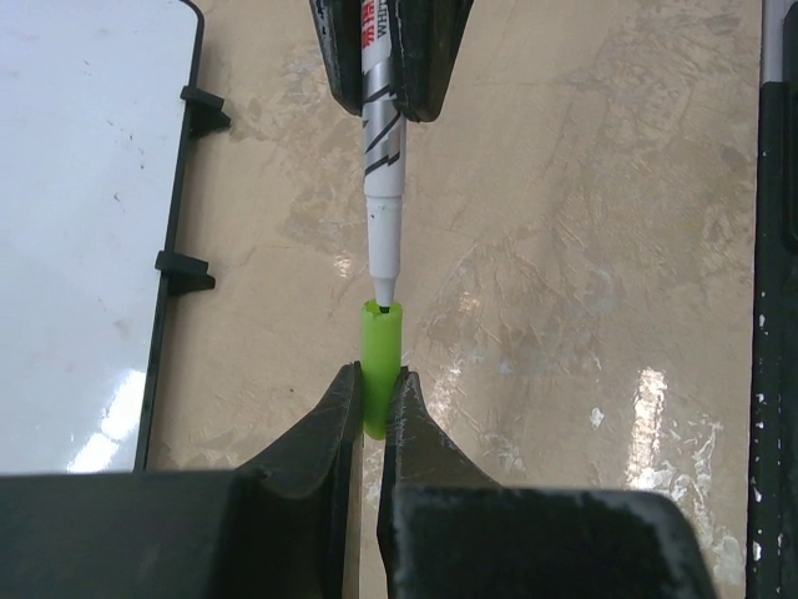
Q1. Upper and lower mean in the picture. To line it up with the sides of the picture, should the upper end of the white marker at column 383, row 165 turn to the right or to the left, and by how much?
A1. Turn it to the right by 2 deg

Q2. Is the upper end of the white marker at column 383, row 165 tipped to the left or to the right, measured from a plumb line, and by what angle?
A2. To the right by 20 deg

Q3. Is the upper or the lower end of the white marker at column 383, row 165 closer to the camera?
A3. The upper end

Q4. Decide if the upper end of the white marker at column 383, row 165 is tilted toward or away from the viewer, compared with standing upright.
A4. Away from the viewer

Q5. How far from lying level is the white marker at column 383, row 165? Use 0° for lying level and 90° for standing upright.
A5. 53 deg

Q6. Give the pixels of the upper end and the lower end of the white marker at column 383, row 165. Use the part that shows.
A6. column 377, row 0 and column 388, row 307

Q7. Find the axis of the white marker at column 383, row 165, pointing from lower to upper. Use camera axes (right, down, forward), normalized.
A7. x=-0.02, y=-0.88, z=-0.47

